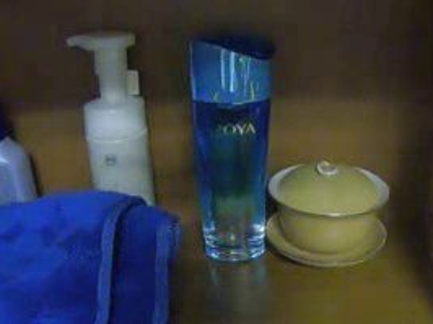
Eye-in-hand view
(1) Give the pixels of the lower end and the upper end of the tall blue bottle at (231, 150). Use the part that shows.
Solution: (234, 263) and (234, 37)
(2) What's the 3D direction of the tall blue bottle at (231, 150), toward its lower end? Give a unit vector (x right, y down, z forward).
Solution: x=0.03, y=0.88, z=0.47
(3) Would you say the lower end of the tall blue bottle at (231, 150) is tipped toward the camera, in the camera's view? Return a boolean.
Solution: false
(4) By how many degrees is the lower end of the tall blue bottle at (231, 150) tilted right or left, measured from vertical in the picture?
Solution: 0 degrees
